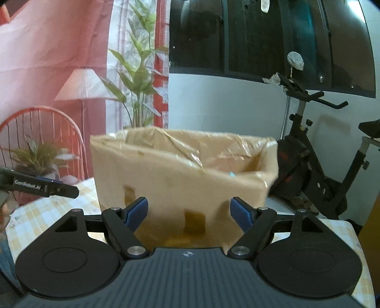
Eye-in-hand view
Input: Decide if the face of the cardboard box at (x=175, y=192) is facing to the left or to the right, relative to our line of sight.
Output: To the left.
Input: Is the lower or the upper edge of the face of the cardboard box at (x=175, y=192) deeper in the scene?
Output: The lower edge.
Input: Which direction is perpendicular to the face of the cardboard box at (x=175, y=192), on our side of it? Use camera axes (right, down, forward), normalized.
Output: (-0.48, 0.22, -0.85)
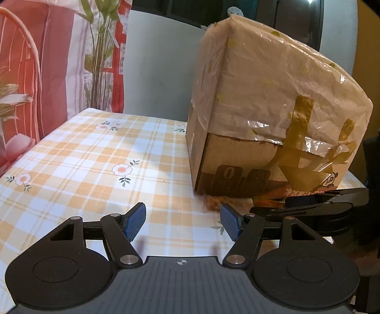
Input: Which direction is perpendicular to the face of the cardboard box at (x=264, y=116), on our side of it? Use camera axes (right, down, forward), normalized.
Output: (0.03, 0.51, -0.86)
